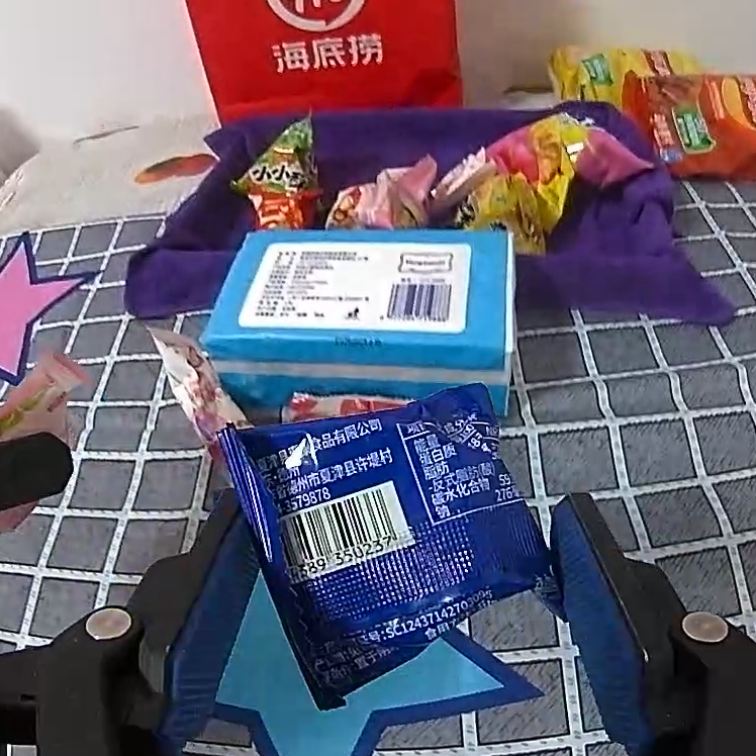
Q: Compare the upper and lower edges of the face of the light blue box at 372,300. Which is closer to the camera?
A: lower
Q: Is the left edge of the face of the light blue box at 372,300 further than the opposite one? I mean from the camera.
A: yes
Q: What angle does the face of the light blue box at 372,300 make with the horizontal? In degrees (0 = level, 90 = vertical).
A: 3°
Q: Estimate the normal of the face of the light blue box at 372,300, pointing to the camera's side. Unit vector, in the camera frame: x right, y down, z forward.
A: (-0.12, -0.61, -0.78)
